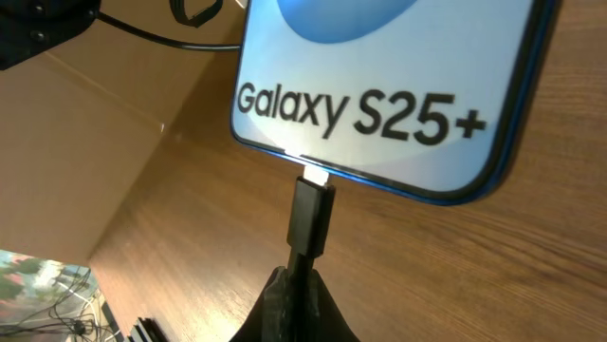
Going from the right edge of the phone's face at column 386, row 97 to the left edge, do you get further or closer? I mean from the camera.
Further.

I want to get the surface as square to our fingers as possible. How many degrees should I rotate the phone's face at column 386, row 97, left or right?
Turn it 40° right.

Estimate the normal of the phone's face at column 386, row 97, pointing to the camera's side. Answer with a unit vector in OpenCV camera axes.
(-0.59, -0.04, -0.81)

